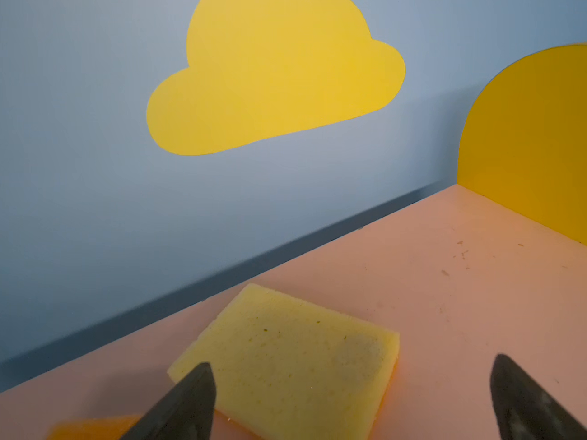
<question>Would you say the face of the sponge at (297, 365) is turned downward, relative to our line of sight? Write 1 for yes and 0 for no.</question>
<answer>0</answer>
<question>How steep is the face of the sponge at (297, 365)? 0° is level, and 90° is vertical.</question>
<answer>4°</answer>
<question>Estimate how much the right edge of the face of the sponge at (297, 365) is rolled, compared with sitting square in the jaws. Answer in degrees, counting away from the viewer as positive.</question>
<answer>-6</answer>
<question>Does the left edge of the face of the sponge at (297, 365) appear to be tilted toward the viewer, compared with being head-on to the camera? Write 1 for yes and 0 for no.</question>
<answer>0</answer>
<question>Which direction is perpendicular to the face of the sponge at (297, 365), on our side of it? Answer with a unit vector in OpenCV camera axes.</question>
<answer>x=-0.21, y=-0.77, z=-0.60</answer>
